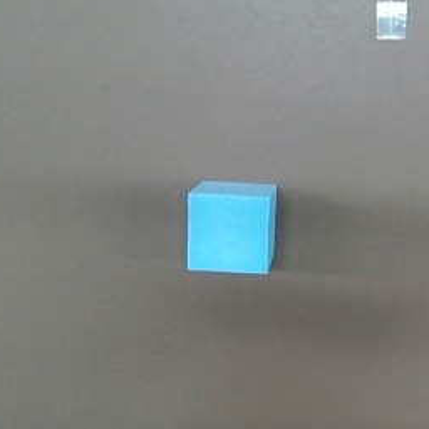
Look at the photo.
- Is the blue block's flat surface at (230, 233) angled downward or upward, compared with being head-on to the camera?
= Down
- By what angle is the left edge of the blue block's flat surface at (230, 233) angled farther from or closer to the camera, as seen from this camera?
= Farther by 9 degrees
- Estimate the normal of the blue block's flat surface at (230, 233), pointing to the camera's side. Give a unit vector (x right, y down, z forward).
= [-0.17, 0.21, -0.96]
